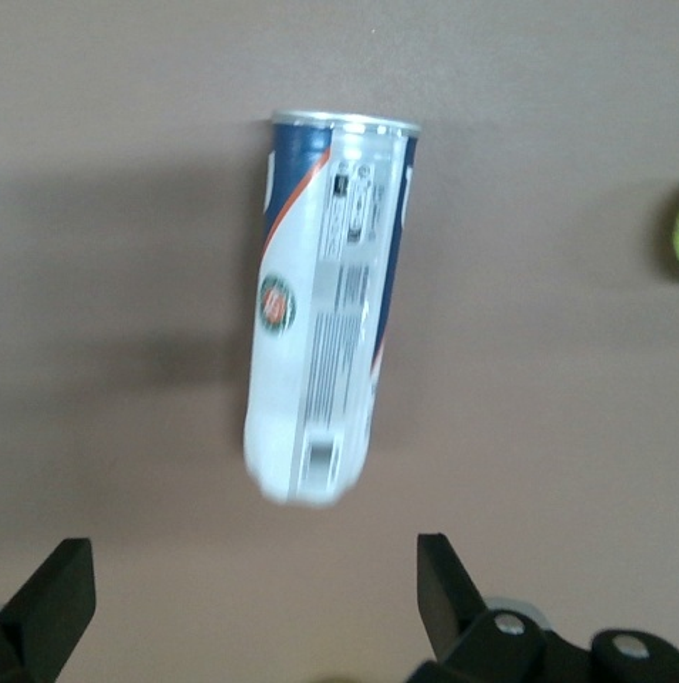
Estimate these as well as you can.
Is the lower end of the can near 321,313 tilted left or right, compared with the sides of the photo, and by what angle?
left by 6 degrees
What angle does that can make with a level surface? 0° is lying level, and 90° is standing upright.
2 degrees
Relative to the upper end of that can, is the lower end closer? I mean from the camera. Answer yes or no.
no
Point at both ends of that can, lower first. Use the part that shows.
301,505 and 342,113
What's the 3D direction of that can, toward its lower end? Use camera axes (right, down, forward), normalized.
x=-0.11, y=0.92, z=0.38
